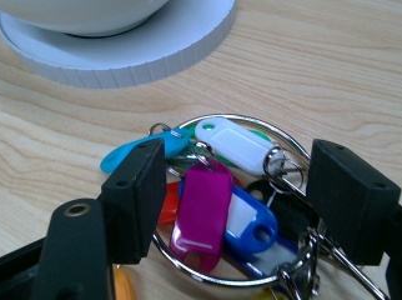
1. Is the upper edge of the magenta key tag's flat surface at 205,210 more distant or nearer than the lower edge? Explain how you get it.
Normal (right, down, forward): (-0.11, -0.42, -0.90)
Result: More distant
